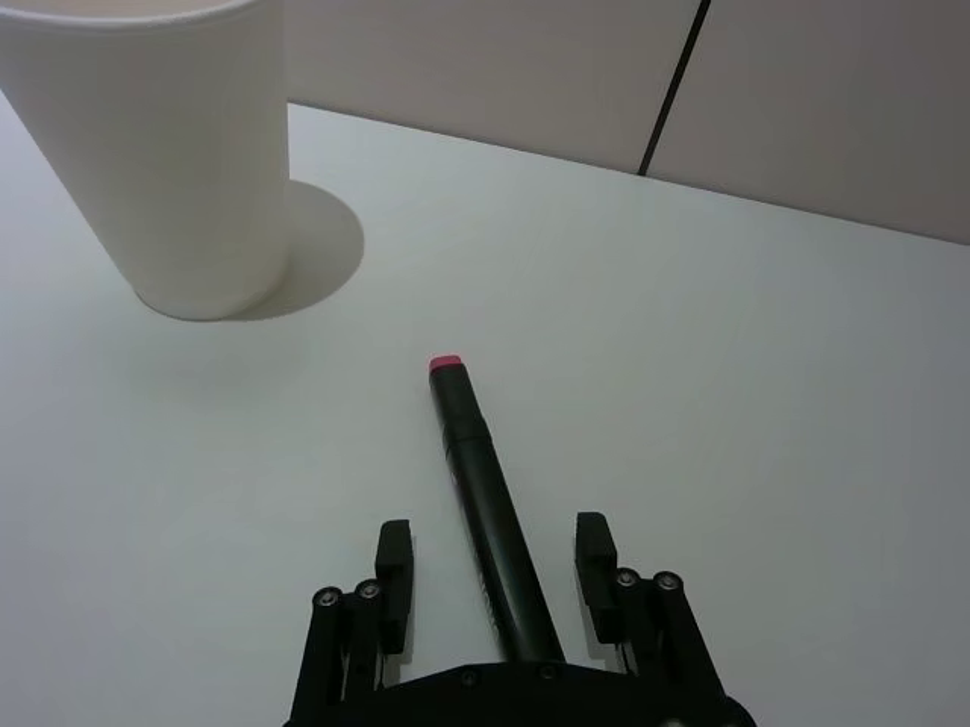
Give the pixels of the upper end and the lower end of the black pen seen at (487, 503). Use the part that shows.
(441, 356) and (538, 668)

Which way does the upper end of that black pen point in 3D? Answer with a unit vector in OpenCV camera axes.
(-0.26, -0.72, 0.64)

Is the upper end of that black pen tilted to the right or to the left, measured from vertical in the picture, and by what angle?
17° to the left.

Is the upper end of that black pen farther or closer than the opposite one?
Farther.

